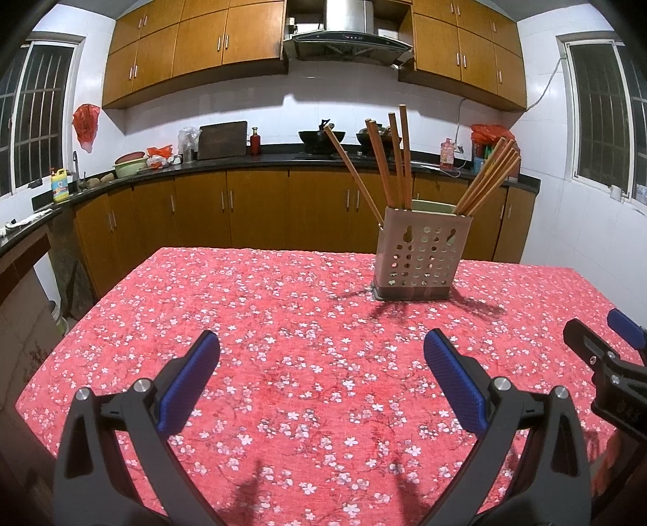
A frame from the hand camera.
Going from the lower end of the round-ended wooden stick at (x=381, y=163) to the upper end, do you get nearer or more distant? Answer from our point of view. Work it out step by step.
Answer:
Ends: upper (x=370, y=118); lower (x=391, y=208)
Axis, lower to upper (right, down, forward): [-0.32, -0.60, -0.73]
Result: Nearer.
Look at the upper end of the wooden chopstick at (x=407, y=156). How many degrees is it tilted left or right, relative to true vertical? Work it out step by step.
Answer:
Ends: upper (x=402, y=104); lower (x=409, y=209)
Axis, lower to upper (right, down, forward): [-0.22, -0.68, -0.70]
Up: [0.04, -0.89, -0.45]
Result: Left by 8°.
